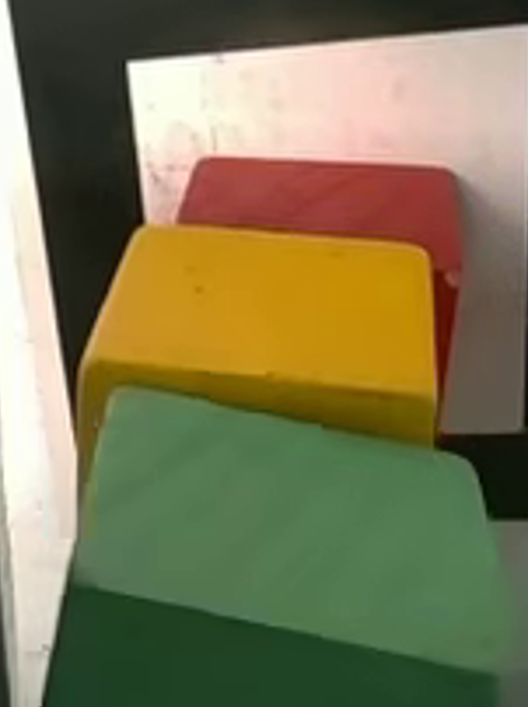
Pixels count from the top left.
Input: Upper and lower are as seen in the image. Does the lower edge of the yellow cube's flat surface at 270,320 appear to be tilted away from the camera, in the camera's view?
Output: no
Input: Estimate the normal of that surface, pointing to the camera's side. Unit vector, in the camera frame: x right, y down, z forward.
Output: [0.07, -0.87, -0.49]
